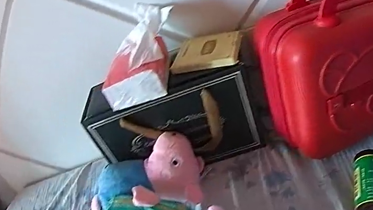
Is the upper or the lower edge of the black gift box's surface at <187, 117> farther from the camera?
lower
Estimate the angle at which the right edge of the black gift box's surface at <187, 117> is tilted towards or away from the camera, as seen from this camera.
away by 4°
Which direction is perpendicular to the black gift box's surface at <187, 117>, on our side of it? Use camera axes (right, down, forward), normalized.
(0.06, 0.57, -0.82)
